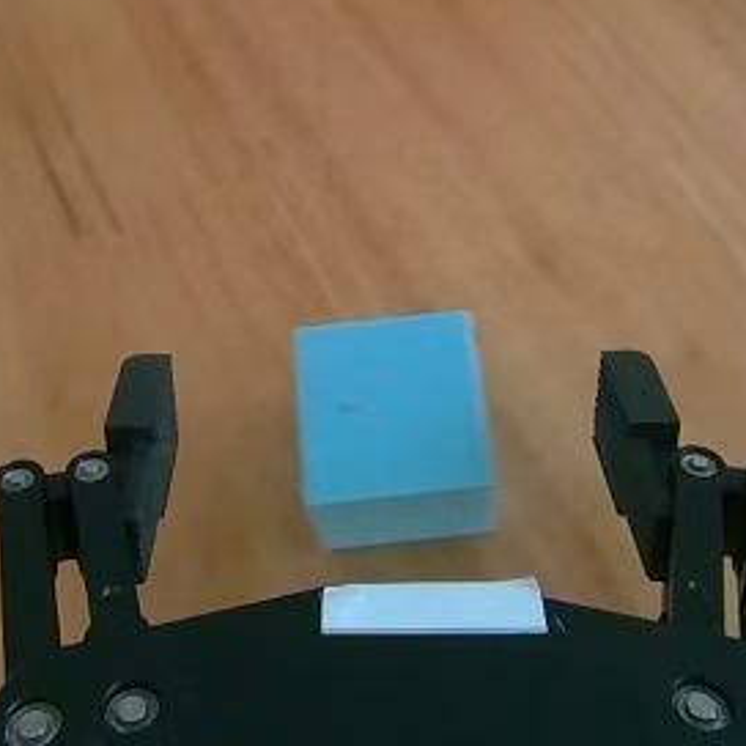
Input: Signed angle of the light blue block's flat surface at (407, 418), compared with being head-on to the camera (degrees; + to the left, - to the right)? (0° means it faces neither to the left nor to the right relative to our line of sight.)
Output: 2
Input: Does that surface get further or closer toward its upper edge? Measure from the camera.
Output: Further.
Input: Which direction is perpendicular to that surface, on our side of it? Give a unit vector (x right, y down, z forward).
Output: [-0.06, -0.35, -0.94]
